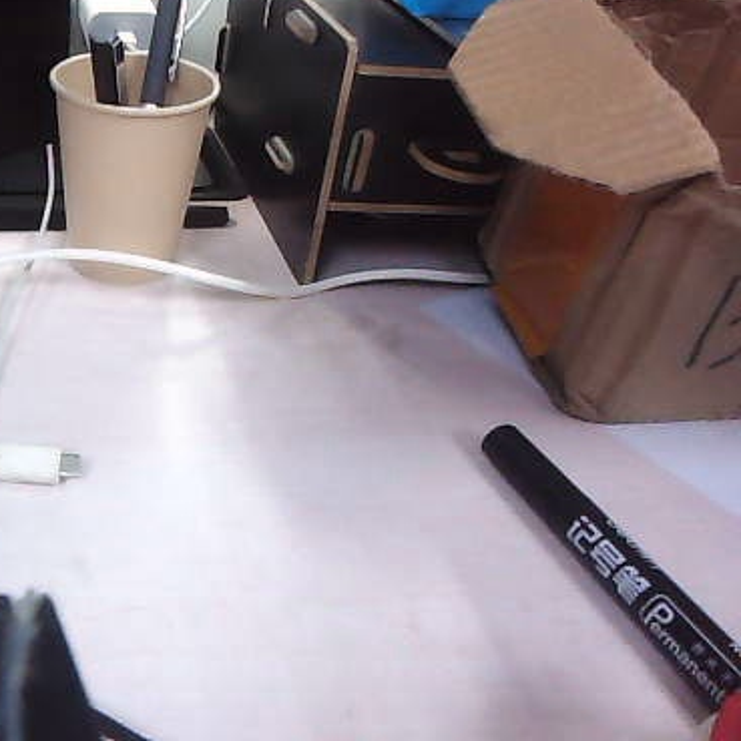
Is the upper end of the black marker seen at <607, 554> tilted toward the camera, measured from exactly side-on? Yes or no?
no
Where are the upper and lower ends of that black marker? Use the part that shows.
<491, 431> and <737, 694>
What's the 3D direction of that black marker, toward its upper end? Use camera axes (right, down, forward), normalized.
[-0.47, -0.58, 0.67]
